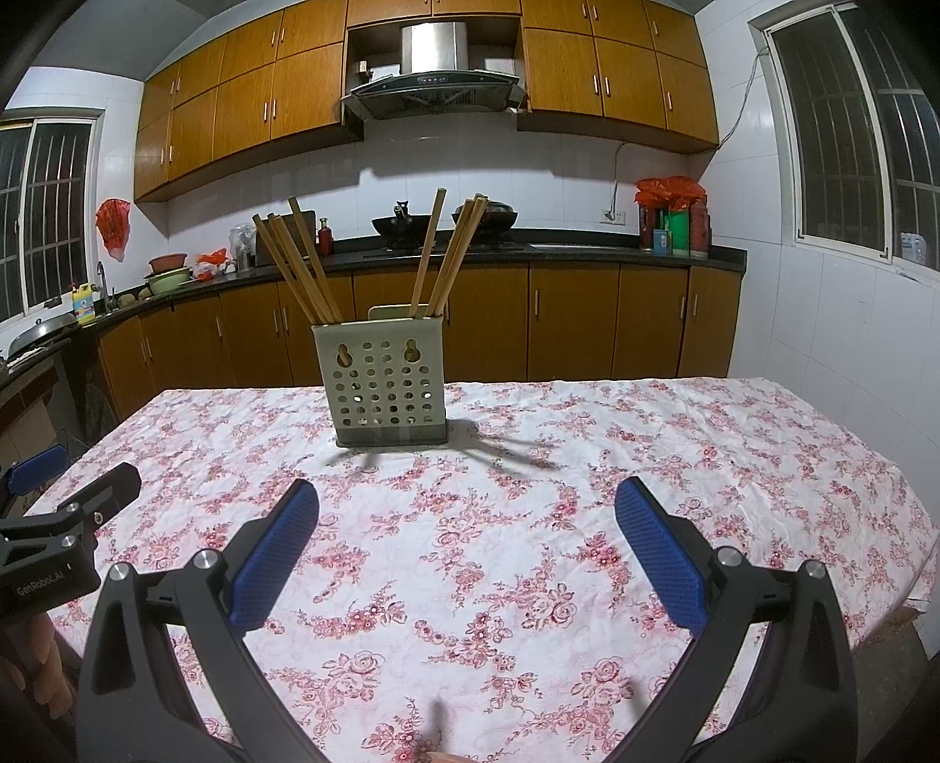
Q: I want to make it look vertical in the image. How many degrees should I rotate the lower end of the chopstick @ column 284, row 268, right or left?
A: Turn it 29 deg left.
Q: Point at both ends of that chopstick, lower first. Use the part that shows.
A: column 315, row 323 and column 255, row 214
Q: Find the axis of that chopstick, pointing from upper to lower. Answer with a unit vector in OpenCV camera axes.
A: x=0.35, y=0.76, z=0.55
